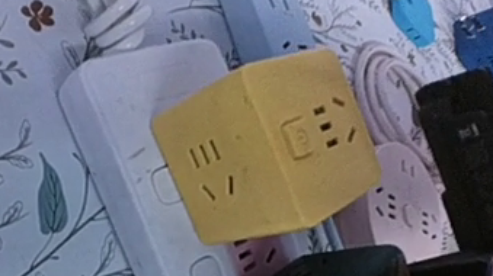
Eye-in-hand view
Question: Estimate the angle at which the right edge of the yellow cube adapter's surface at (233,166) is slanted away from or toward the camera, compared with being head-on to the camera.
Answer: 45° toward the camera

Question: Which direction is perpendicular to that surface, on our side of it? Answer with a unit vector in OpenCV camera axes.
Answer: (-0.66, 0.25, -0.71)

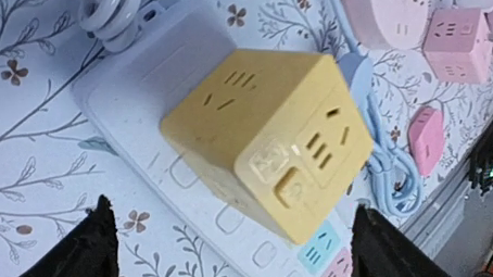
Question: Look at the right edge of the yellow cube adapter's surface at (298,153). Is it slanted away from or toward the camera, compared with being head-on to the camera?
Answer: away from the camera

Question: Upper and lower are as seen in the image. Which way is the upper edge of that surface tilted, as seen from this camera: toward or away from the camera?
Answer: toward the camera

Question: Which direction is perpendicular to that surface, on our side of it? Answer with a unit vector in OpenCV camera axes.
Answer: (0.59, 0.21, -0.78)

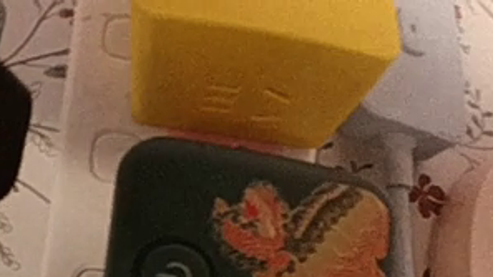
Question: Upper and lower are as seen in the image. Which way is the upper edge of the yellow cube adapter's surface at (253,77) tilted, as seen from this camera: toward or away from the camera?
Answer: toward the camera

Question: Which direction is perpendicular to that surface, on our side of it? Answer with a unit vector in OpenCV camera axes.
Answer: (-0.04, 0.92, -0.39)

